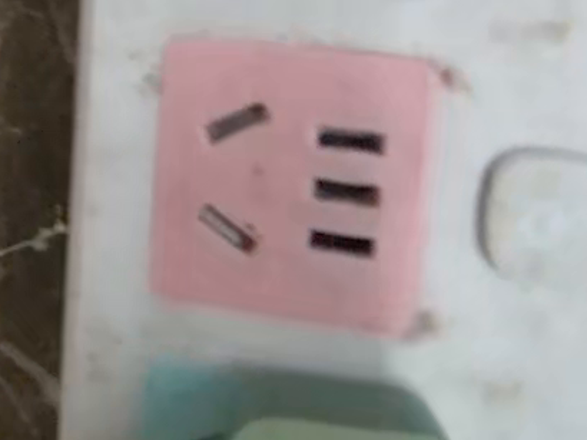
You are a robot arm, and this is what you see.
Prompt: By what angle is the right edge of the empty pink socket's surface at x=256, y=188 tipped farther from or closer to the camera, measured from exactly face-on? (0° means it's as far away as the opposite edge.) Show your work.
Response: Normal (right, down, forward): [-0.03, 0.32, -0.95]
Result: 3° closer to the camera.

